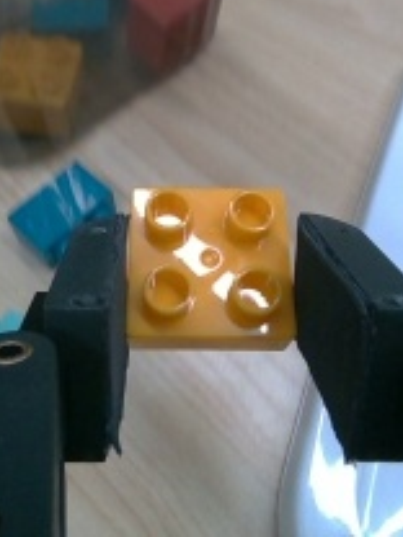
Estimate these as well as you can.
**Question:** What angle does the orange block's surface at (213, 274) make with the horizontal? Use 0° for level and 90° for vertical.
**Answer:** 5 degrees

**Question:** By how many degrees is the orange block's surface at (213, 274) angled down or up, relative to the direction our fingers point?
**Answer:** Up by 44 degrees

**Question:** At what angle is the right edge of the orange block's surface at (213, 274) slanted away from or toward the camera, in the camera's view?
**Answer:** Away by 8 degrees

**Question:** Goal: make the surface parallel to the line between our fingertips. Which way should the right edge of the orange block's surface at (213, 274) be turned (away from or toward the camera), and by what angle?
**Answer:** Turn it toward the camera by 3 degrees

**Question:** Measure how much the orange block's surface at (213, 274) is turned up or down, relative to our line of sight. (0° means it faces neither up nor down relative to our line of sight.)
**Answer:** Up by 21 degrees

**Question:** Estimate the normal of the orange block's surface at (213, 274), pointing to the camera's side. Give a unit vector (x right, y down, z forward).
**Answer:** [0.11, -0.37, -0.92]

